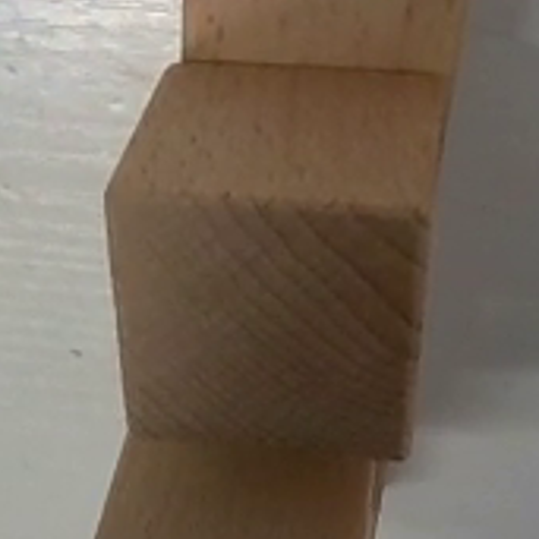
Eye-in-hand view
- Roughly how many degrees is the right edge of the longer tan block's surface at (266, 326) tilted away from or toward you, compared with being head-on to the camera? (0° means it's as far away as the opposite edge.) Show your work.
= Normal (right, down, forward): x=-0.14, y=0.50, z=-0.85
Result: 10° toward
